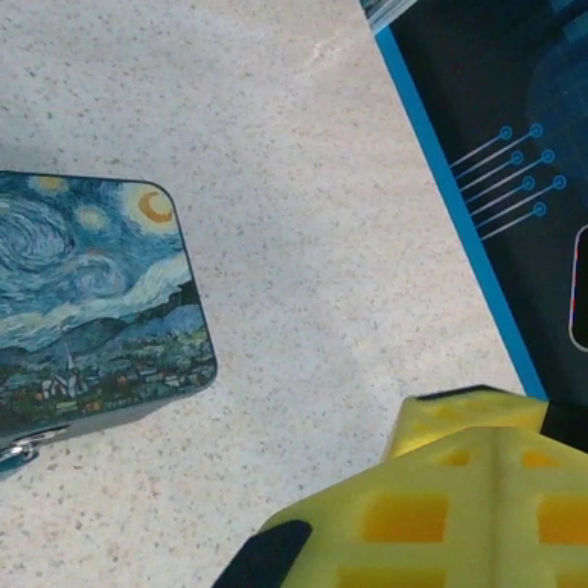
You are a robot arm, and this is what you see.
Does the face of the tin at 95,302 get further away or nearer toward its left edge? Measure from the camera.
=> nearer
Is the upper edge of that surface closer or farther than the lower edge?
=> farther
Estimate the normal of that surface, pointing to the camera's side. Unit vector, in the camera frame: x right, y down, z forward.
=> [0.59, -0.35, -0.73]
